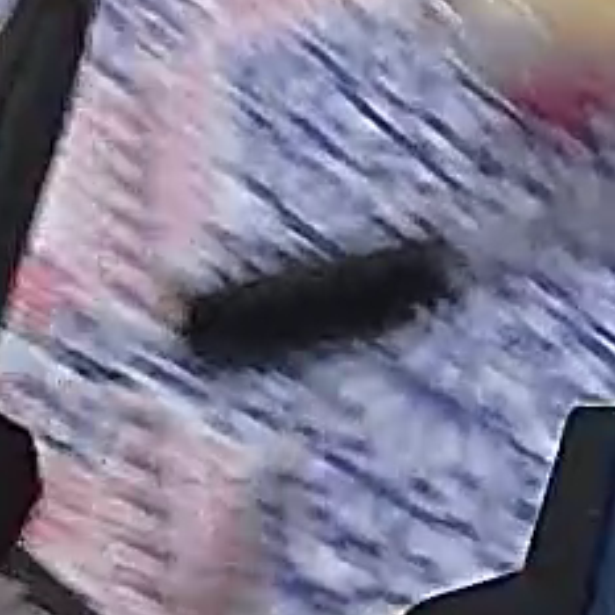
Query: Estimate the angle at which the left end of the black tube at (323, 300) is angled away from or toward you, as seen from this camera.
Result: 21 degrees away from me
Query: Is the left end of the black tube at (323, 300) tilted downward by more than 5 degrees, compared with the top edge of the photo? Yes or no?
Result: Yes
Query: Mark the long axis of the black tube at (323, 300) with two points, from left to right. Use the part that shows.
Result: (182, 334) and (464, 266)
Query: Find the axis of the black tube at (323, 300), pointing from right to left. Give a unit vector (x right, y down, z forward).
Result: [-0.90, 0.22, 0.37]
